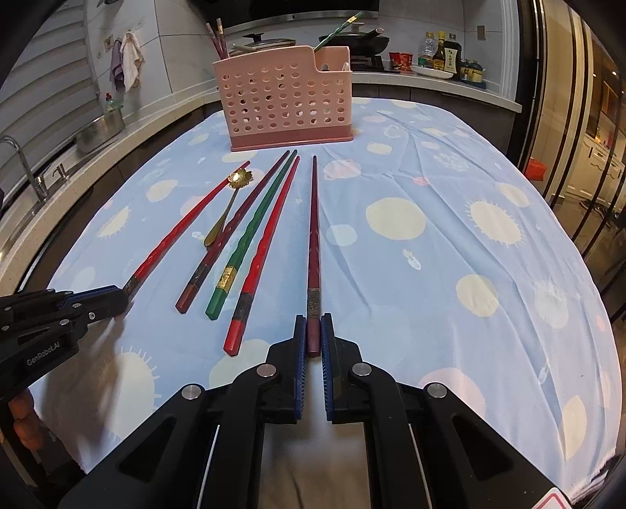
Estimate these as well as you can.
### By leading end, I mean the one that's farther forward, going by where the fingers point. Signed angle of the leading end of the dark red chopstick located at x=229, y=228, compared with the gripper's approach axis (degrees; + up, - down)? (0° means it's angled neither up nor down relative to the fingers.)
35

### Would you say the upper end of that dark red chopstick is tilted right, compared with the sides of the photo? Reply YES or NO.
YES

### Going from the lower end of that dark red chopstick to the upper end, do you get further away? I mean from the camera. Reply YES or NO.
YES

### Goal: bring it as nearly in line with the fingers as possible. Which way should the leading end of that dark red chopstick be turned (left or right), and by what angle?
Turn it left by 17°.

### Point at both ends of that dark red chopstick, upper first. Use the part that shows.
x=289, y=150 and x=178, y=311

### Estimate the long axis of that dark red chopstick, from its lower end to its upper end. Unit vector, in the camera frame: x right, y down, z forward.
x=0.24, y=-0.72, z=0.65

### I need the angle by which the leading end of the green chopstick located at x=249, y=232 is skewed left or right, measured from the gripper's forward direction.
Right by 12°.

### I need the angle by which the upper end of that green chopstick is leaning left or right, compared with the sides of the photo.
Right by 27°.

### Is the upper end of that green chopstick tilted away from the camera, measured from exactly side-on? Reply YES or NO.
YES

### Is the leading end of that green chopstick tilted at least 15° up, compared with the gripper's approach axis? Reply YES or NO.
YES

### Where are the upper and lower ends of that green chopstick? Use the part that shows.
x=296, y=150 and x=209, y=318

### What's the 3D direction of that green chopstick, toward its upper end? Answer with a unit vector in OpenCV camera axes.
x=0.17, y=-0.72, z=0.67

